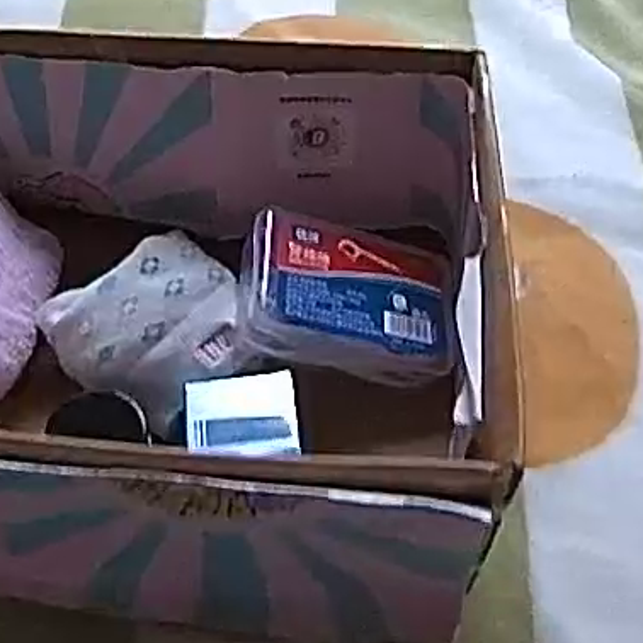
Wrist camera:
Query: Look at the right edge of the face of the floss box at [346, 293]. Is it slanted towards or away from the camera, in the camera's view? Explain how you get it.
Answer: Normal (right, down, forward): x=0.40, y=-0.48, z=-0.78
Result: away
